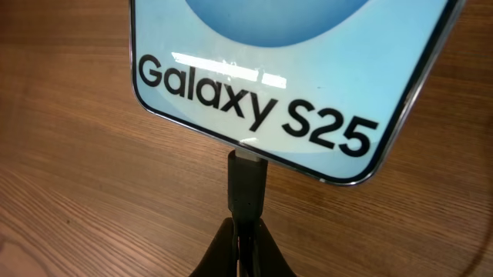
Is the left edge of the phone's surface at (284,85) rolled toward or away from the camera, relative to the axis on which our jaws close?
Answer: away from the camera
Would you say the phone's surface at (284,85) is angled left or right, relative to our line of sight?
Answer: left
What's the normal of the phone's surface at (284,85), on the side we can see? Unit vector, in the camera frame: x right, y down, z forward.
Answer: x=-0.40, y=0.27, z=-0.87
